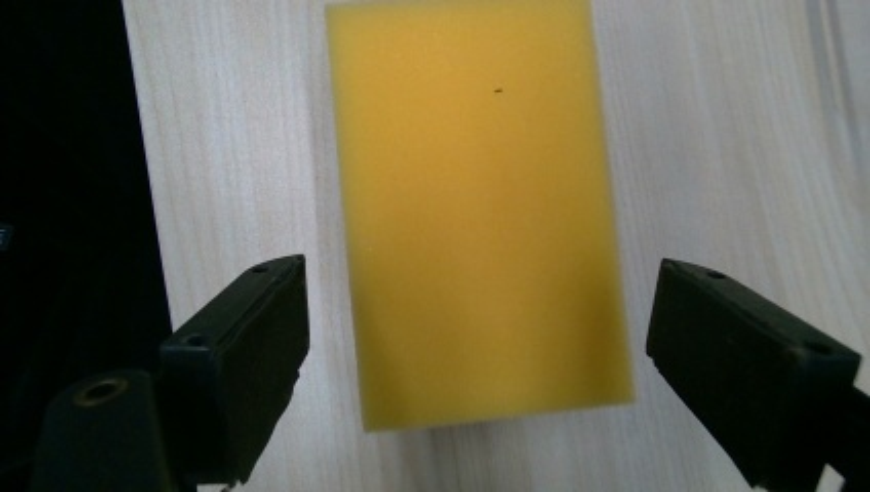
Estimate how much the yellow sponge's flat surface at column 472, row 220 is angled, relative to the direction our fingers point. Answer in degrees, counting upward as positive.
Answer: 18
